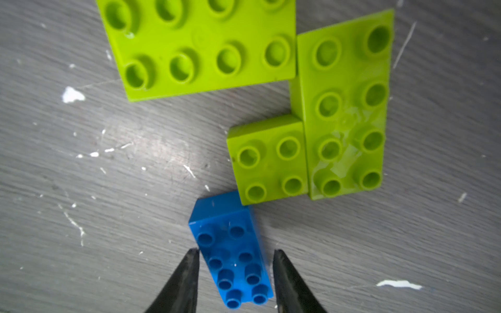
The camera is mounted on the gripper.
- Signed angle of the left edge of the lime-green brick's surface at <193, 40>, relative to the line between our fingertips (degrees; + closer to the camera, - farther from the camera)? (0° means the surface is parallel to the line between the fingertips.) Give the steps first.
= Normal (right, down, forward): [0.04, 0.38, -0.92]
Line between the fingertips: [1.00, 0.01, 0.03]
Result: 1
